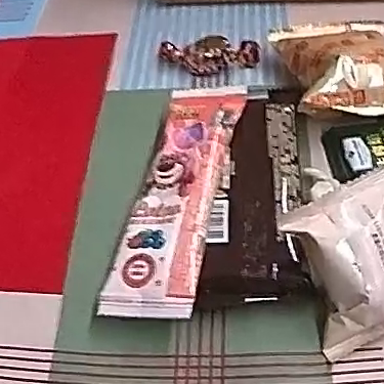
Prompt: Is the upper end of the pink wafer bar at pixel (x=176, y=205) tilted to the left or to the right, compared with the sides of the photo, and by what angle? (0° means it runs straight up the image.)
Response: Right by 16 degrees.

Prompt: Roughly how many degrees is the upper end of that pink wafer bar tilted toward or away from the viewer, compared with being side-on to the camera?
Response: Away by 36 degrees.

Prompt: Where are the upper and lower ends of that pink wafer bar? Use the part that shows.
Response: (x=211, y=80) and (x=142, y=330)

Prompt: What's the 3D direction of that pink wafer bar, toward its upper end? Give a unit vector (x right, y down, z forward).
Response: (0.21, -0.78, 0.58)

